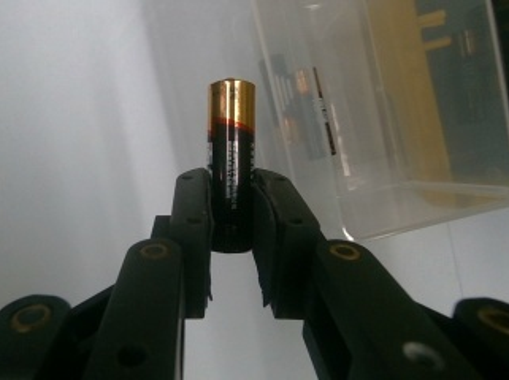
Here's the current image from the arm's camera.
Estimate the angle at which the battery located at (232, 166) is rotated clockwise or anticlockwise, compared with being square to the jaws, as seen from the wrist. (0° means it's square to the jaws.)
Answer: Anticlockwise by 1°
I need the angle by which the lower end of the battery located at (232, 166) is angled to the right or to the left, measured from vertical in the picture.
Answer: 0°
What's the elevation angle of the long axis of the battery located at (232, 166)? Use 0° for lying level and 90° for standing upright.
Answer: 4°
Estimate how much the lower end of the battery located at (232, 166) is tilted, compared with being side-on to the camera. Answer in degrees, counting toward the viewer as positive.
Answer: -4
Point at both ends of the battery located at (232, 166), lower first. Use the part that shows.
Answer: (232, 252) and (233, 78)
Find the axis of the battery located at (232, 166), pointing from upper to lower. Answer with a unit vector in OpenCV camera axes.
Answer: x=-0.01, y=0.99, z=0.13
